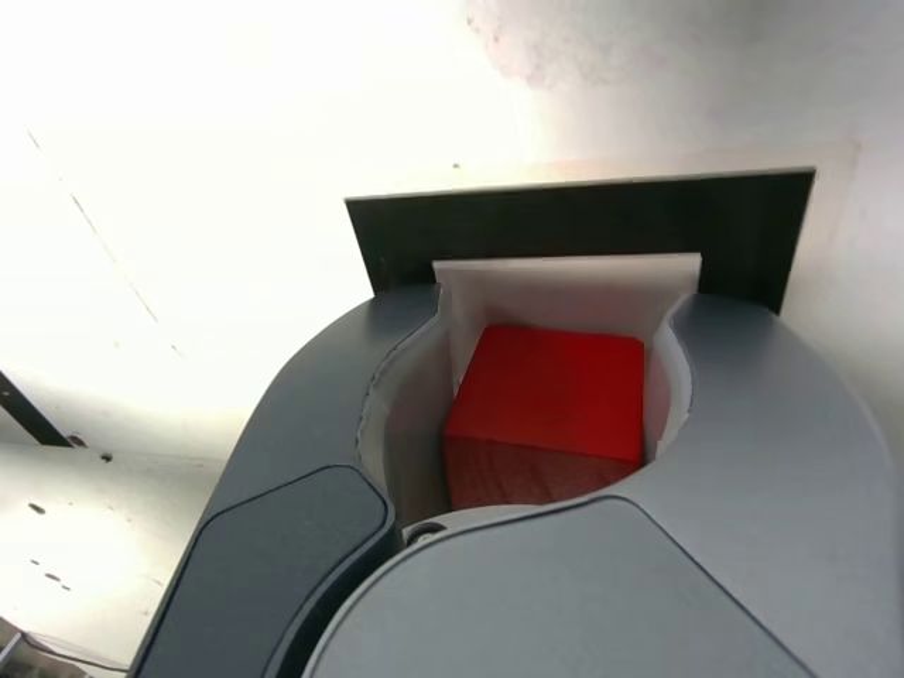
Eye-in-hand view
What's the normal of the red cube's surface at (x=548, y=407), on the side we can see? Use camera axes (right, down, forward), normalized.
(-0.13, -0.76, -0.63)

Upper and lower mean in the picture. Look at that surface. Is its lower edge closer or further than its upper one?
closer

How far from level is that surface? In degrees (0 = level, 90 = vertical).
90 deg

